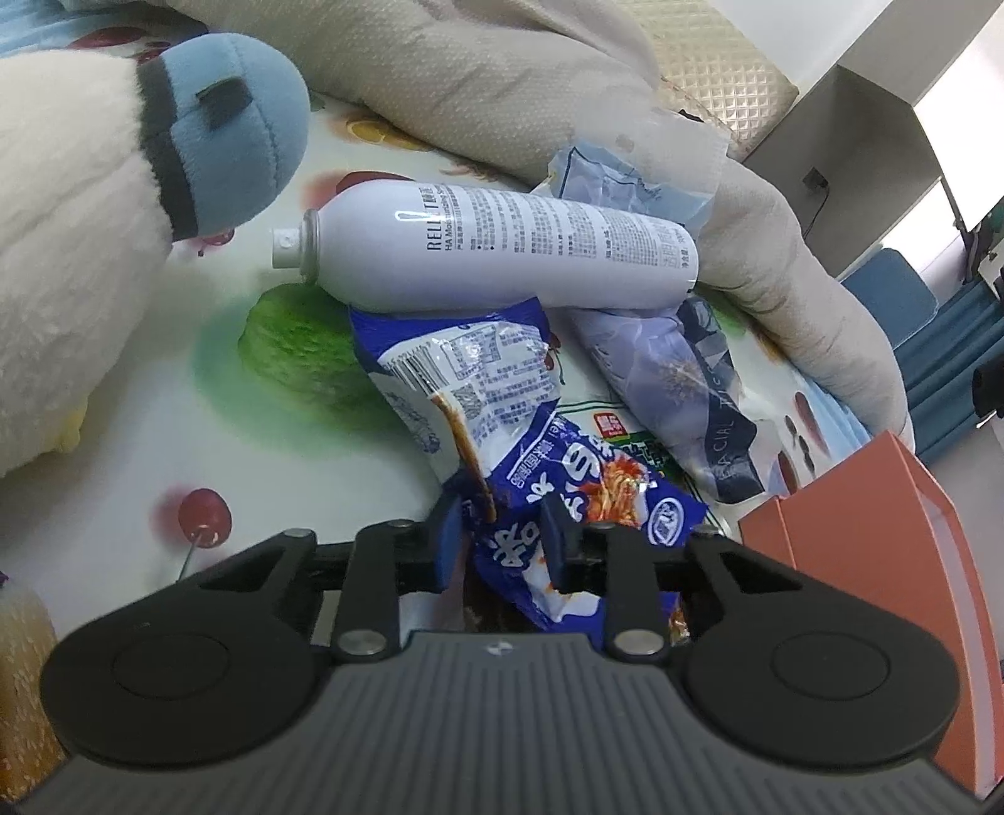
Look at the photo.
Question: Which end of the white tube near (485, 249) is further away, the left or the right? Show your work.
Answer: Ends: right (697, 271); left (272, 247)
Axis, left to right (right, down, forward): (0.86, -0.11, 0.49)
Result: The right end

